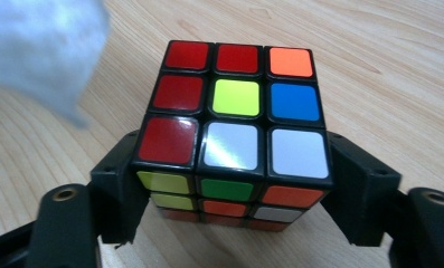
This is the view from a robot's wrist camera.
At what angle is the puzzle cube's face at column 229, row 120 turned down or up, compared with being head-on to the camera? 35 degrees up
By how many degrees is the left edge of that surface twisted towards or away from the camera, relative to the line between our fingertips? 3 degrees away
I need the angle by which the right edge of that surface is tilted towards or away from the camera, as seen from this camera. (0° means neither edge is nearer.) 2 degrees away
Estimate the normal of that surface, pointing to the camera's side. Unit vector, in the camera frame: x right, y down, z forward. x=0.01, y=-0.52, z=-0.85
